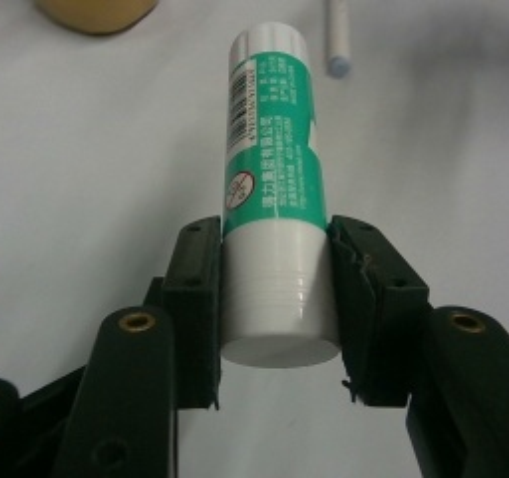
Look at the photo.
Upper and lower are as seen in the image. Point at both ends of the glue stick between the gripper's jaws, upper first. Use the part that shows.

x=268, y=23 and x=279, y=367

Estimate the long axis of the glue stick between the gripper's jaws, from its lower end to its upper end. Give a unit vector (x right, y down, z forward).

(0.00, -0.87, 0.50)

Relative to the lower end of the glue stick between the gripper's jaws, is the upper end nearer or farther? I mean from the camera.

Farther

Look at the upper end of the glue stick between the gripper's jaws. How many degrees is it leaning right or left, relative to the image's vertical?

Left by 2 deg

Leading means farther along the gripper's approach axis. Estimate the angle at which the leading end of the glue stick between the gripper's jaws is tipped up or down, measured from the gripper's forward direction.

Up by 43 deg

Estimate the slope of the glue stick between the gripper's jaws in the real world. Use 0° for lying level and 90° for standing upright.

1 deg

